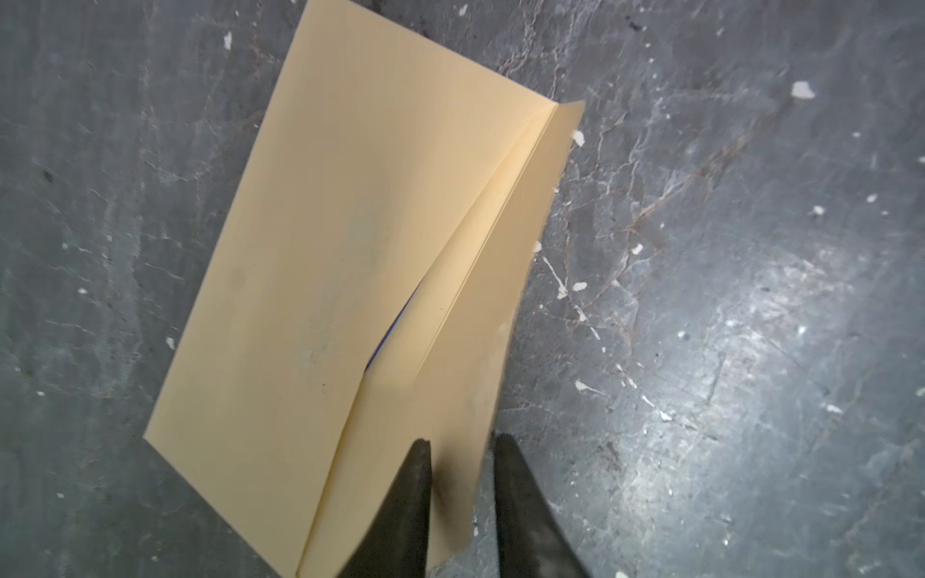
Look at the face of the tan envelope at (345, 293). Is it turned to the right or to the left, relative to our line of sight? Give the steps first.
Normal (right, down, forward): (-0.27, 0.08, -0.96)
Result: to the left
